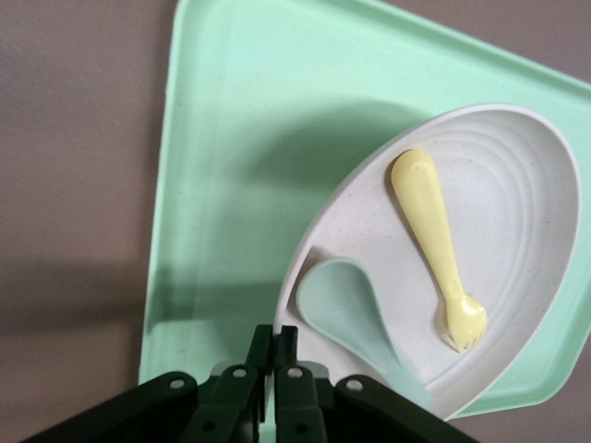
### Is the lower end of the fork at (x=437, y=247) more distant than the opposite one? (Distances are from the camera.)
yes

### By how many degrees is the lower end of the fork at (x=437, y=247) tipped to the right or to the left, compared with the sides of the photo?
to the right by 21 degrees

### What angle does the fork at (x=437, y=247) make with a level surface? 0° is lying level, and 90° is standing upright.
1 degree

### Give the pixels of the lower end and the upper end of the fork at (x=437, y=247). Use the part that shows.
(x=476, y=350) and (x=402, y=153)

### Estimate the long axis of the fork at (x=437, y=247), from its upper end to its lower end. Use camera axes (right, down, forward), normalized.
(0.46, 0.77, 0.45)

